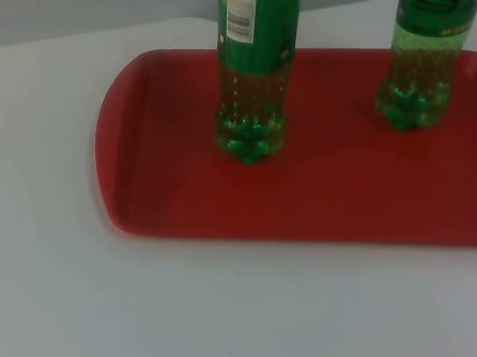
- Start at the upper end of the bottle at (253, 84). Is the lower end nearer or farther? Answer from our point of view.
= Farther
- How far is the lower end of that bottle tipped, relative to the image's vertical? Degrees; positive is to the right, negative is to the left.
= -5
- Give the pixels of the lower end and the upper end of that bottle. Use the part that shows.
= (247, 162) and (260, 0)
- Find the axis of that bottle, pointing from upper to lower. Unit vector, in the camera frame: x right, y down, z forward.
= x=-0.04, y=0.69, z=0.73
